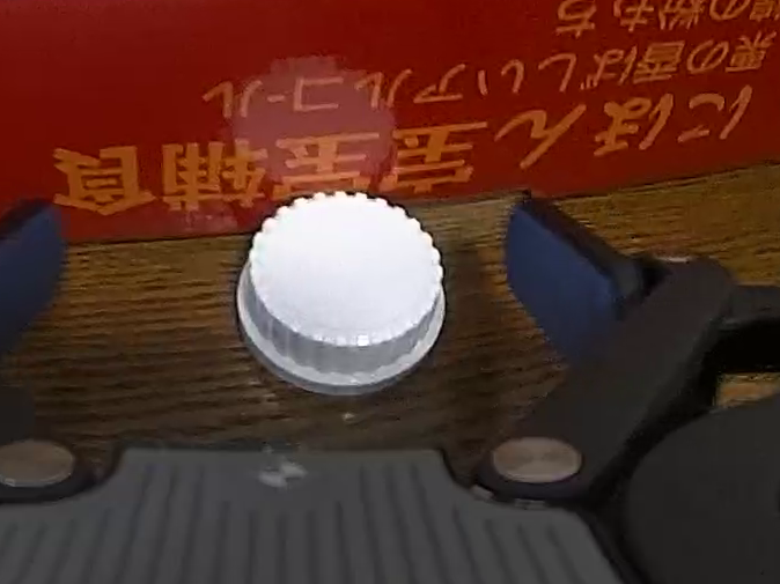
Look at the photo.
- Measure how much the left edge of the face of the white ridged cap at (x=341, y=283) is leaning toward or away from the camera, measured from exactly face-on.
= 6 degrees toward the camera.
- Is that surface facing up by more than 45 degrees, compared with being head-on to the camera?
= No.
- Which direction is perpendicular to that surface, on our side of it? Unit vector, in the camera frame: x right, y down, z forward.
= (0.13, -0.55, -0.83)
